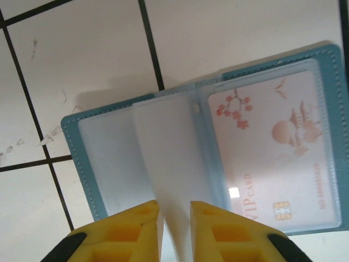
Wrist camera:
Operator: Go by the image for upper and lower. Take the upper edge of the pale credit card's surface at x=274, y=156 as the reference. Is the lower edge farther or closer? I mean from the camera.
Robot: farther
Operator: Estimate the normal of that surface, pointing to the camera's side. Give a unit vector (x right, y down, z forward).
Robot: [-0.18, 0.16, -0.97]
